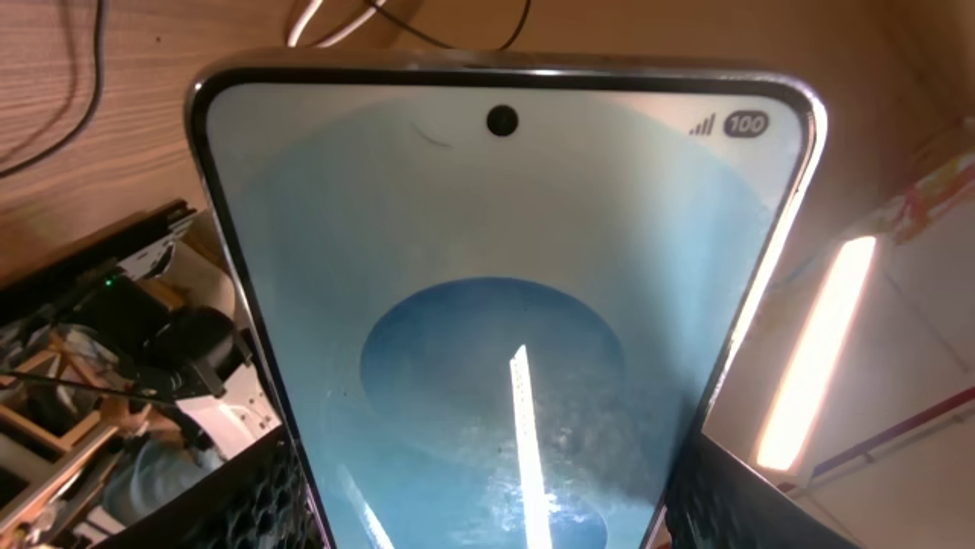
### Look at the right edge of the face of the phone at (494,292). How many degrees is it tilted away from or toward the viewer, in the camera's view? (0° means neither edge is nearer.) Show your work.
Normal (right, down, forward): (-0.02, 0.51, -0.86)
Result: 1 deg toward the viewer.

